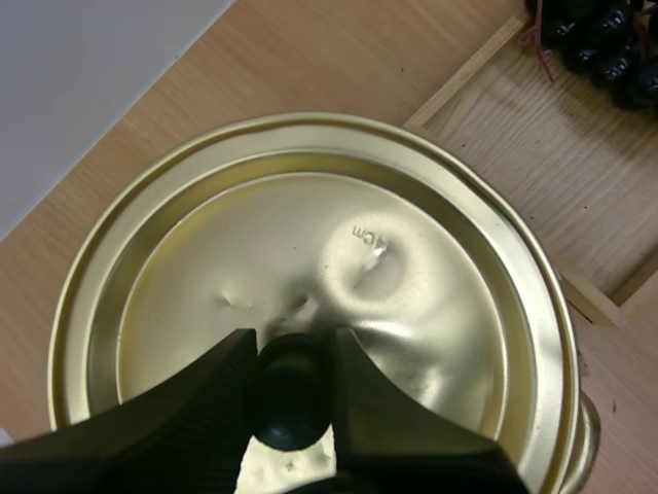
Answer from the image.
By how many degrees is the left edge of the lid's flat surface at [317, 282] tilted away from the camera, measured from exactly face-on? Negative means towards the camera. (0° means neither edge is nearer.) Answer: 6
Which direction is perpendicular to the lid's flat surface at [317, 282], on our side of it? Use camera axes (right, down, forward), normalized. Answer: (-0.07, 0.01, -1.00)
